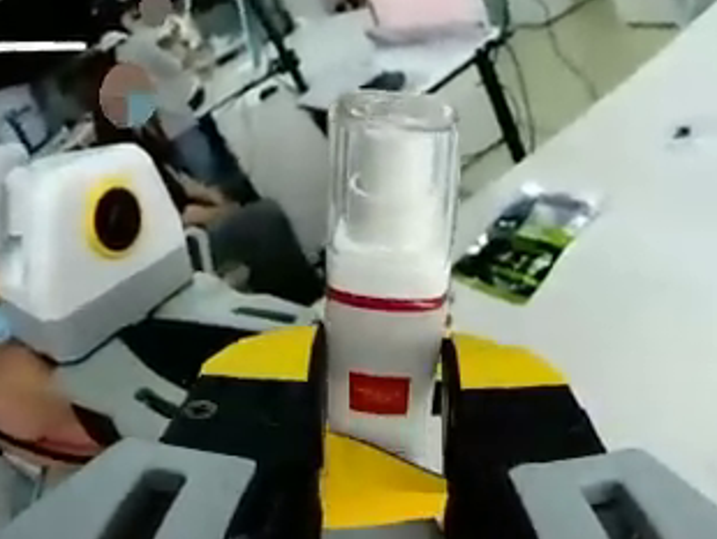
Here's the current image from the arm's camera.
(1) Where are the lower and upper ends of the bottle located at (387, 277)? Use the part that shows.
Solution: (376, 460) and (396, 92)
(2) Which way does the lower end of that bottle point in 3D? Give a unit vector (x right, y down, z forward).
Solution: (-0.04, 0.93, 0.35)
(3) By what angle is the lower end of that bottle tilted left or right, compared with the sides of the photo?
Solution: left by 3 degrees
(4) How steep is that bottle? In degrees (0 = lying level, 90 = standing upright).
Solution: 59 degrees
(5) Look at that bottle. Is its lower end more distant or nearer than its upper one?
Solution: more distant
